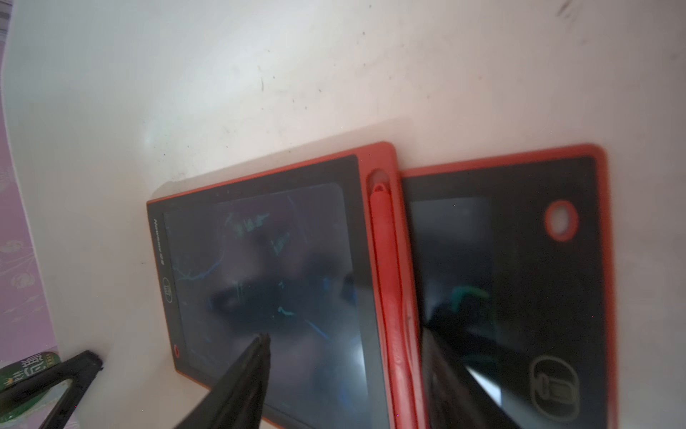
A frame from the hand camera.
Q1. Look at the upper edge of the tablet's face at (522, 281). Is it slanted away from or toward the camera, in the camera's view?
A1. Toward

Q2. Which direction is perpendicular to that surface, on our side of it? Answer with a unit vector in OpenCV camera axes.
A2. x=-0.49, y=0.15, z=-0.86

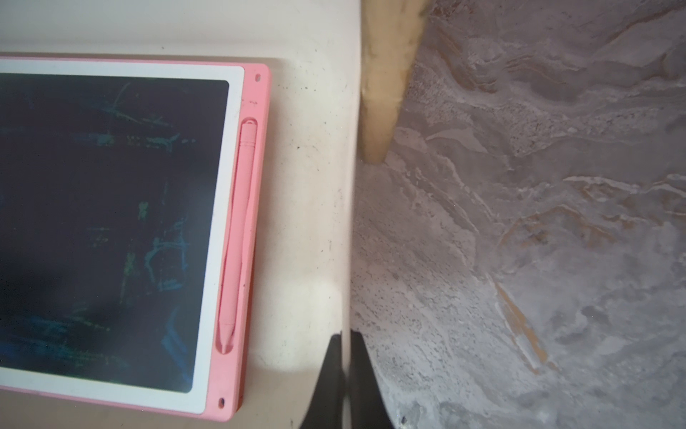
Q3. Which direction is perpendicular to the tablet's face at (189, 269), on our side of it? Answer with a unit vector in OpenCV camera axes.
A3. x=-0.07, y=-0.13, z=-0.99

